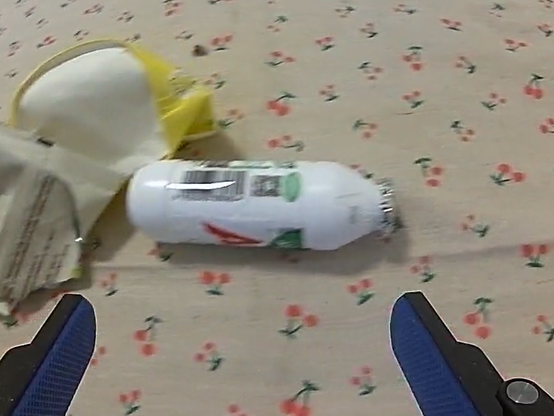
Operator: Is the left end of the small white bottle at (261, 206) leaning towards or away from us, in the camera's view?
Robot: away
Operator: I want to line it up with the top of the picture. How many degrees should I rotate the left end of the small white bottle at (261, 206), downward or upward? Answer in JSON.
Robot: {"turn": "down", "degrees": 1}
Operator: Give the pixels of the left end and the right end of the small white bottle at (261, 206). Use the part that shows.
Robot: (126, 203) and (396, 207)
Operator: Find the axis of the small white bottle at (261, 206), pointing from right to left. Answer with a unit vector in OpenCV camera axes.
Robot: x=-0.99, y=-0.02, z=0.12
